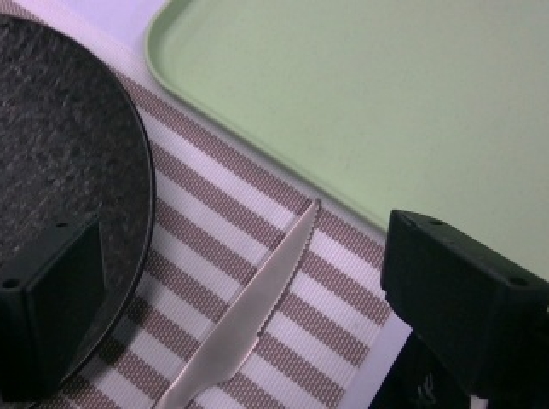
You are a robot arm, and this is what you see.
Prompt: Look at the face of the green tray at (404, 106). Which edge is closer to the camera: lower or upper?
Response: lower

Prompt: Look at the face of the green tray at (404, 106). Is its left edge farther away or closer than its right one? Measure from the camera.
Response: closer

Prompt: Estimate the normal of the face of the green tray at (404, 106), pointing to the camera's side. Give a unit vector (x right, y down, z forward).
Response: [0.12, -0.23, -0.96]

